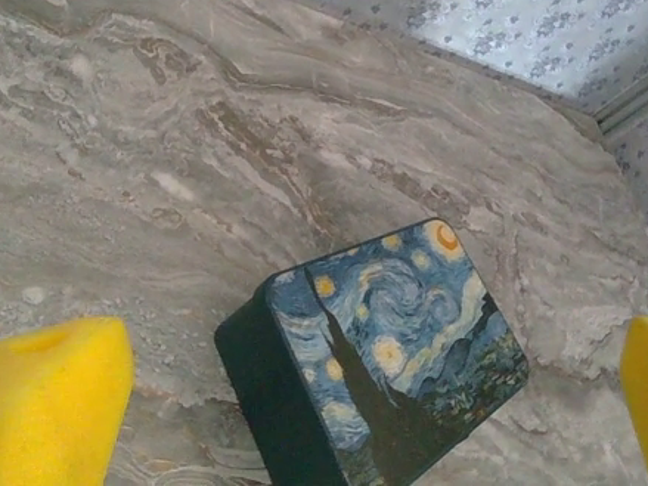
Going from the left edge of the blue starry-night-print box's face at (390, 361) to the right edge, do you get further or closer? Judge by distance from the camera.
further
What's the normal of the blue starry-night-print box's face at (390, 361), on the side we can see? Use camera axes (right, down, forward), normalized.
(0.53, -0.42, -0.73)
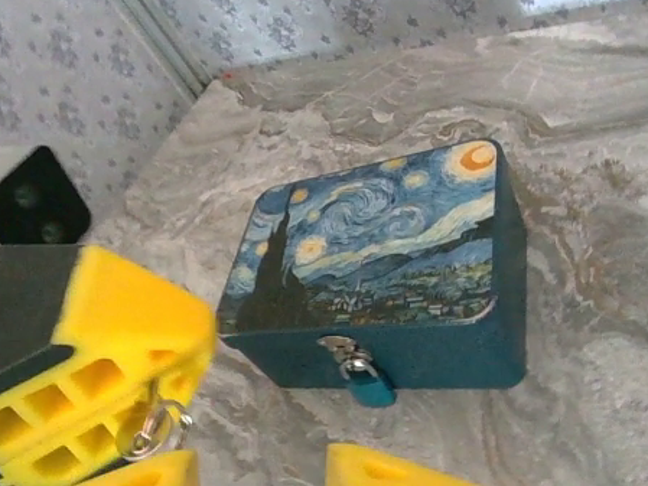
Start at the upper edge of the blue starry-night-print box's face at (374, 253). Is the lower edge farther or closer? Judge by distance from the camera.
closer
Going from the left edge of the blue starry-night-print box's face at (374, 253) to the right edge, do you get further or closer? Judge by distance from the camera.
closer
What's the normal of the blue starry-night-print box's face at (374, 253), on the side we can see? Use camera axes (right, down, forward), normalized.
(-0.45, -0.61, -0.66)
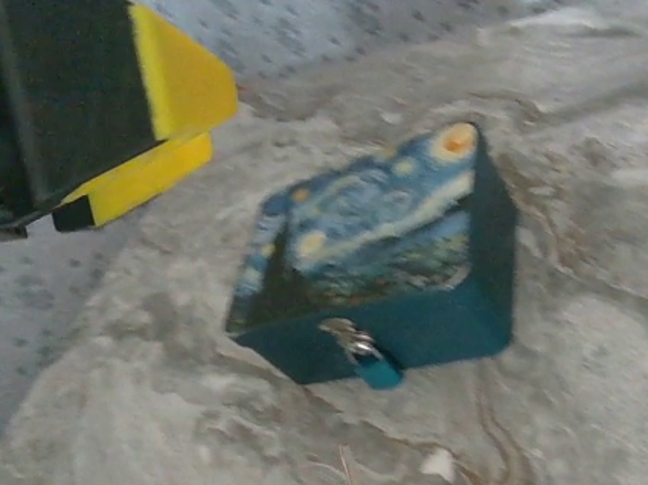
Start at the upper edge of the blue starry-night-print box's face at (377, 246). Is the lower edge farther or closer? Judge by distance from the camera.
closer
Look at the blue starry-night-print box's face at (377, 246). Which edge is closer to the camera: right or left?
the right edge
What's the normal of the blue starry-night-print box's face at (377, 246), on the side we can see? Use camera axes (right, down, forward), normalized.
(-0.56, -0.60, -0.57)
